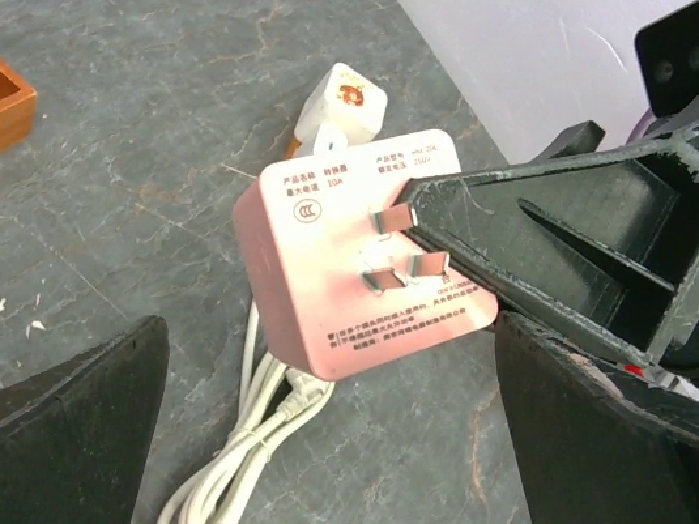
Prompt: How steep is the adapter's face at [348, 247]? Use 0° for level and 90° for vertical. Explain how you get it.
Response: Normal (right, down, forward): x=0.29, y=-0.12, z=-0.95
Up: x=0.53, y=-0.44, z=-0.73
Result: 26 deg.

